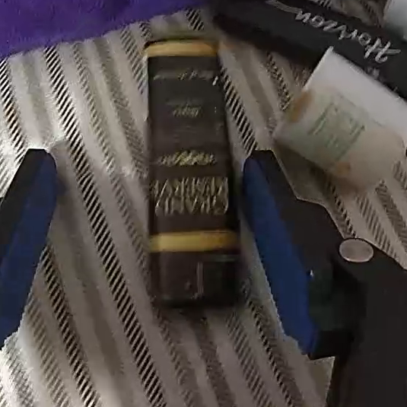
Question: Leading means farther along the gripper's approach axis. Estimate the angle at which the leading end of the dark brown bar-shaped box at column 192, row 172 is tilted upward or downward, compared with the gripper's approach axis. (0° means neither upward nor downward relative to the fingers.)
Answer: 41 degrees upward

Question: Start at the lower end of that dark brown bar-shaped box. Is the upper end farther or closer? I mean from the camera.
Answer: farther

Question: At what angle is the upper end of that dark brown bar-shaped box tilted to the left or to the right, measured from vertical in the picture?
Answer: 4 degrees to the left

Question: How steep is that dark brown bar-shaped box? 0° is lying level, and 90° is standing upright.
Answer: 1 degree

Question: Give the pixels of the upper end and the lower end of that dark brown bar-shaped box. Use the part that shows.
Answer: column 181, row 33 and column 200, row 310

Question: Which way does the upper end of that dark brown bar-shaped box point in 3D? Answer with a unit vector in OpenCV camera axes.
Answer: x=-0.07, y=-0.97, z=0.24

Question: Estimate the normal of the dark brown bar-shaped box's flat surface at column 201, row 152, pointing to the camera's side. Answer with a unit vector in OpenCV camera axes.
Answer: x=0.04, y=-0.26, z=-0.96

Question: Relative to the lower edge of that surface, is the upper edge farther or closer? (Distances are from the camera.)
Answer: farther

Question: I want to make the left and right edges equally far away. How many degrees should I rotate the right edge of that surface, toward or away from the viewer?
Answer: turn it 2 degrees toward the viewer

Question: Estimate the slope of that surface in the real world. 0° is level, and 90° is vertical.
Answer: 4 degrees

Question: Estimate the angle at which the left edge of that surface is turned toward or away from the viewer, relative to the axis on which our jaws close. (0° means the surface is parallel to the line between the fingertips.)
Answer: 5 degrees away from the viewer

